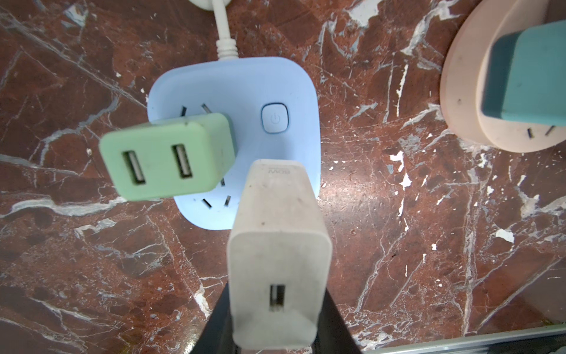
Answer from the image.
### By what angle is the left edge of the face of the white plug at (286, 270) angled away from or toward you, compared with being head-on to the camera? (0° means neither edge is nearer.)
3° toward

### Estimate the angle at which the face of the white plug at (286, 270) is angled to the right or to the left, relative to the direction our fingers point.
0°

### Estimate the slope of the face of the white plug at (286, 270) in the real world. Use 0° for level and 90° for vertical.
3°

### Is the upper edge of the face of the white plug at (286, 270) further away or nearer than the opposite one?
nearer

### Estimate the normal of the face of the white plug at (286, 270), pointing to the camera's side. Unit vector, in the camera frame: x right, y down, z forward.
(0.02, 0.36, -0.93)

